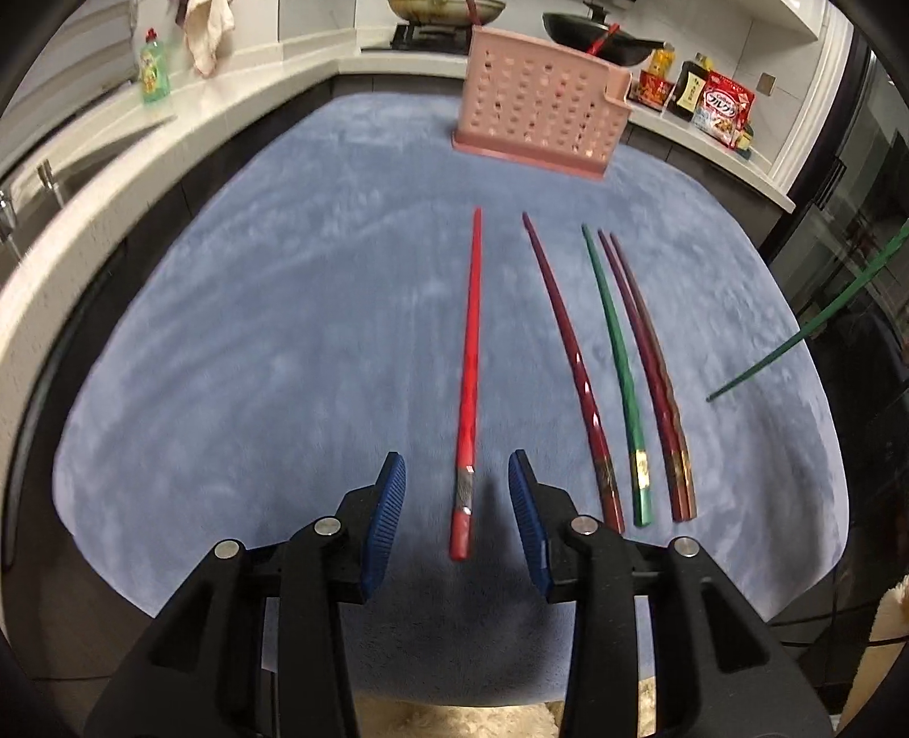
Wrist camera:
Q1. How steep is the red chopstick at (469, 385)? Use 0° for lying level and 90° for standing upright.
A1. 0°.

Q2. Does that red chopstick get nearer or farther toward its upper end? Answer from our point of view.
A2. Farther.

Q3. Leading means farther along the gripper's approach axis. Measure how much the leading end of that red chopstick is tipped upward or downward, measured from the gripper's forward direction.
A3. 43° up.

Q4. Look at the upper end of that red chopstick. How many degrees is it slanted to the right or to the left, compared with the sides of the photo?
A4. 3° right.

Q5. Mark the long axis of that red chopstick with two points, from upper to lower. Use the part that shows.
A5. (478, 208) and (459, 561)

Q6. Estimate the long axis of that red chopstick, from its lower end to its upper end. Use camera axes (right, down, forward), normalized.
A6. [0.07, -0.85, 0.53]

